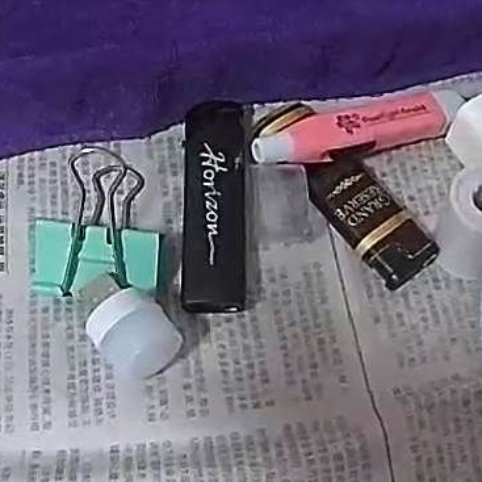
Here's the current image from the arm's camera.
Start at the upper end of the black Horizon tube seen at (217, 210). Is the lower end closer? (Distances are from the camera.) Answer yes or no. yes
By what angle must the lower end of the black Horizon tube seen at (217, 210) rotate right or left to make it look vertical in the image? 0 degrees
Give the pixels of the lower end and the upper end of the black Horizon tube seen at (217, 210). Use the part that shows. (216, 316) and (217, 104)
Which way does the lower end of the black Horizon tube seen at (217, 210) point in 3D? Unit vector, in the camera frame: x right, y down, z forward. [0.01, 0.91, -0.40]
